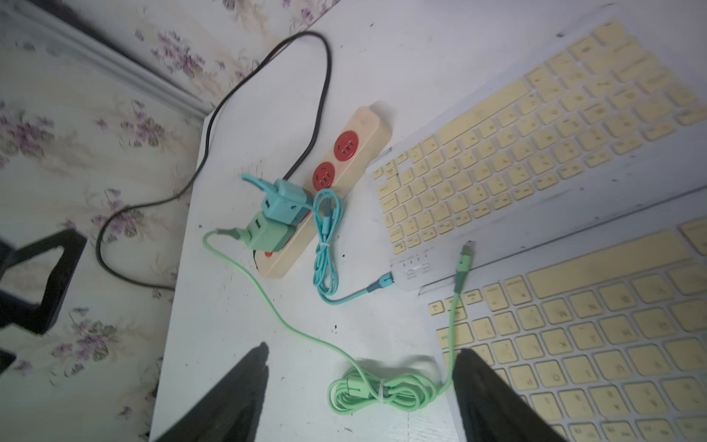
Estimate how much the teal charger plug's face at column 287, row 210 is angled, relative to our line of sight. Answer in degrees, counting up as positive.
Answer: -42
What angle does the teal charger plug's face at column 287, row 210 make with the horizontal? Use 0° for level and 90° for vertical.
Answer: 86 deg
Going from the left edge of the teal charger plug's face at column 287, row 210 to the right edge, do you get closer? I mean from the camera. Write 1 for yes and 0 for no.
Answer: 0
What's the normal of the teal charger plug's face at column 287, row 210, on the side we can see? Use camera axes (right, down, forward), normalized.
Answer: [0.42, 0.67, -0.61]
